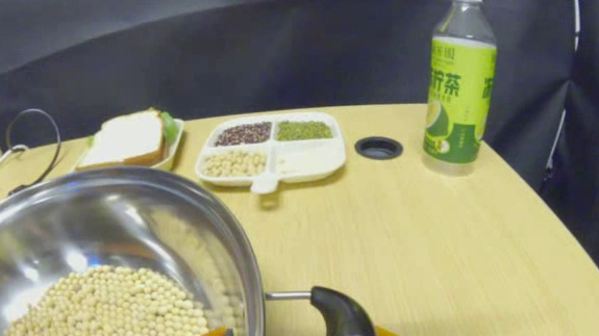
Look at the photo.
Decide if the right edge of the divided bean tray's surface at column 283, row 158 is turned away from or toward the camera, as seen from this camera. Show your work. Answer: Normal (right, down, forward): (-0.08, -0.82, -0.56)
Result: toward the camera
